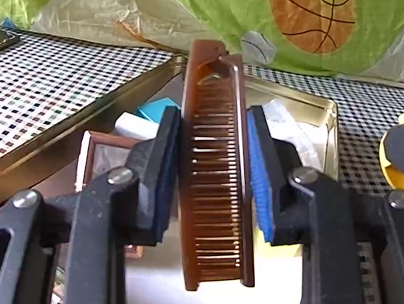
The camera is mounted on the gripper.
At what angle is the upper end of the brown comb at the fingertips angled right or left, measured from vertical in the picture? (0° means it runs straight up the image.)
left by 1°

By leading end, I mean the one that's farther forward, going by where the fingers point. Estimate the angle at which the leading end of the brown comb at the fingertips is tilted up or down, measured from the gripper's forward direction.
up by 41°

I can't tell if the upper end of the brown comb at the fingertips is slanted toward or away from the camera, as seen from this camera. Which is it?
away

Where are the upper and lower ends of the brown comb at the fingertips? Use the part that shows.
(213, 40) and (218, 290)

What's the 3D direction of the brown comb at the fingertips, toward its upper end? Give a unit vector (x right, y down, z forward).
x=0.00, y=-0.98, z=0.22

